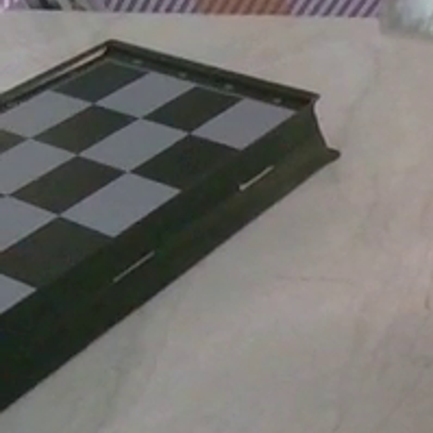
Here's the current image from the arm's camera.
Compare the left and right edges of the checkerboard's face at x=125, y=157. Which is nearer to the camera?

the right edge

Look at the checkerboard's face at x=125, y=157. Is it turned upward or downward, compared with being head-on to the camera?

upward

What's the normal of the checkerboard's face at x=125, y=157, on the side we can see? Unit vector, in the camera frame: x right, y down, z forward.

[-0.34, -0.78, -0.53]

